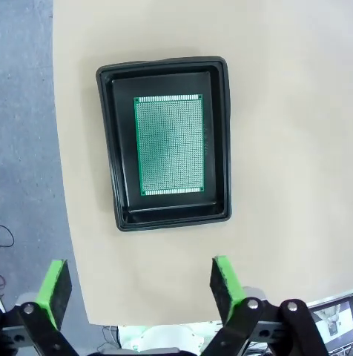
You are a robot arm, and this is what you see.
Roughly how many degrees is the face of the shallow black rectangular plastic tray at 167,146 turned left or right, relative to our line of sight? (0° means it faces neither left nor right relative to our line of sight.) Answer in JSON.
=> {"direction": "right", "degrees": 5}
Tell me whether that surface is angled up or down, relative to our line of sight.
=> down
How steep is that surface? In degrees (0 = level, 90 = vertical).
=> 0 degrees
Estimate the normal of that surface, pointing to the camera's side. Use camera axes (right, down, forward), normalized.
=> (0.11, 0.30, -0.95)
